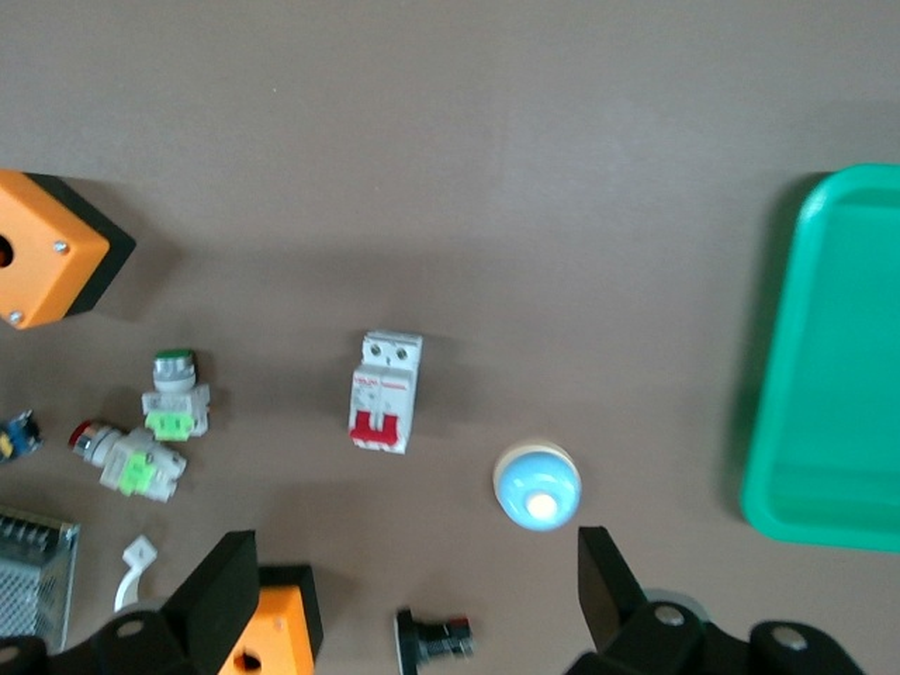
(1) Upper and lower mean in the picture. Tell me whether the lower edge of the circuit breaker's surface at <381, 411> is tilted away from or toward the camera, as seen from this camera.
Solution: away
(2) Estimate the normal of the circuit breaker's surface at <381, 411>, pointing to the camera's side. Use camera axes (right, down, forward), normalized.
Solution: x=0.00, y=0.08, z=-1.00
